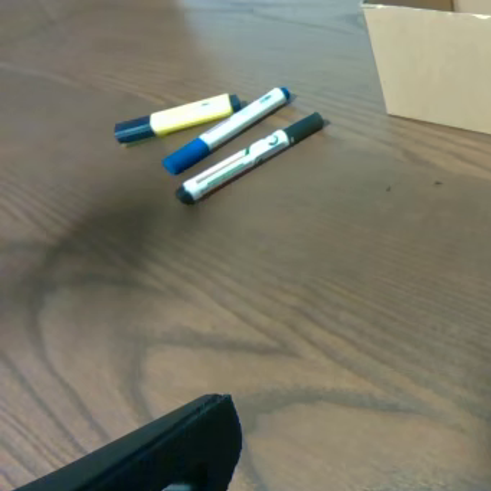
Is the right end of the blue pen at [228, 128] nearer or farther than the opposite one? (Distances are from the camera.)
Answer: farther
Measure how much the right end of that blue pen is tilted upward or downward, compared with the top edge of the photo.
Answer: 34° up
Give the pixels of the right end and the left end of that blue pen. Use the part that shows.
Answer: [287, 90] and [167, 169]
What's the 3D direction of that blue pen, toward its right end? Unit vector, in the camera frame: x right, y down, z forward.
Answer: [0.72, -0.66, 0.23]
